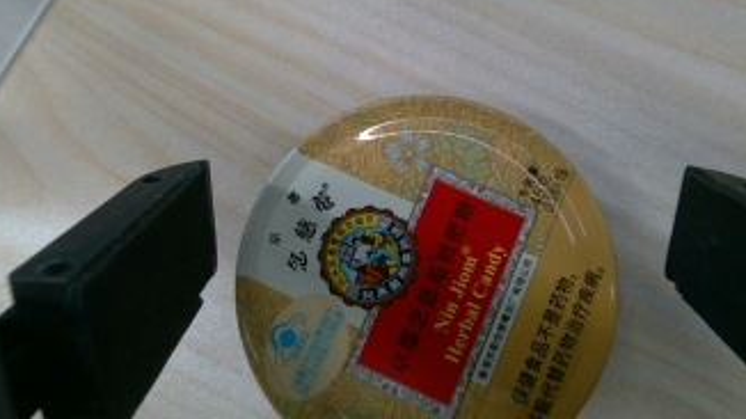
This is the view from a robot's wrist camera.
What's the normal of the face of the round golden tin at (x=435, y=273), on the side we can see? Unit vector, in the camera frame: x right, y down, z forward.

[-0.07, 0.02, -1.00]

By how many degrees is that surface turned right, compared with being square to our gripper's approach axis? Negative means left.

-2

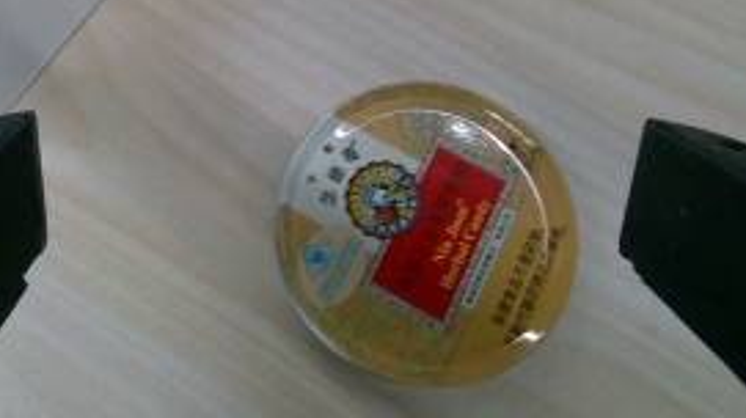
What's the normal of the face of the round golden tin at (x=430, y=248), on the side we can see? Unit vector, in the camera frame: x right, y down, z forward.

[0.15, -0.09, -0.98]

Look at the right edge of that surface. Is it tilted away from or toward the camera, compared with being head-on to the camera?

Away.

